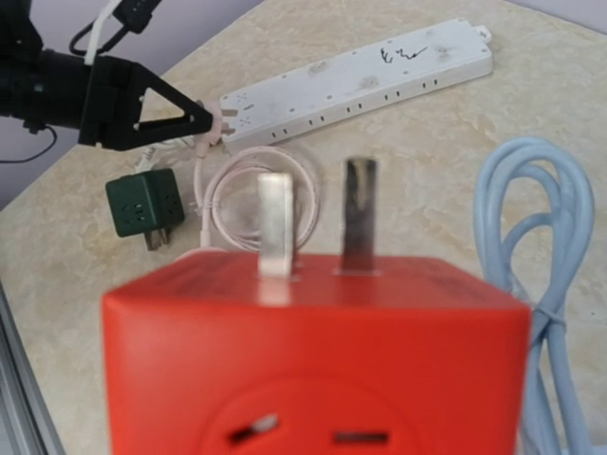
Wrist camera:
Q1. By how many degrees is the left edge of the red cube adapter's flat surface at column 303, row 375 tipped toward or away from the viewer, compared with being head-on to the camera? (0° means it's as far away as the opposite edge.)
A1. 3 degrees away

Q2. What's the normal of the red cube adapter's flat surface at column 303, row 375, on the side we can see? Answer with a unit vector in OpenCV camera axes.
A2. [-0.04, 0.02, -1.00]

